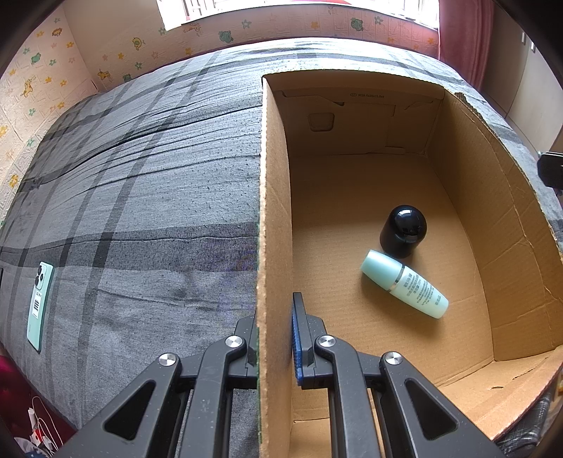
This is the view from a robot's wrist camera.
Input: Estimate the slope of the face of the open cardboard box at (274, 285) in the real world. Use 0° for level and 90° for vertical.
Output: 76°.
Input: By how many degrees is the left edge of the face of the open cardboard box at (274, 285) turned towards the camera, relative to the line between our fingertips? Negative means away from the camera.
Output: 71
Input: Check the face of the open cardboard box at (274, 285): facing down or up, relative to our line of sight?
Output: Up.
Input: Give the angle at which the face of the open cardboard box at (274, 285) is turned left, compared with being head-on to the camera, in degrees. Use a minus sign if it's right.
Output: -72
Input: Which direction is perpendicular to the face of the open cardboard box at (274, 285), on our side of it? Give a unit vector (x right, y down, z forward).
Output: (0.95, -0.17, -0.25)
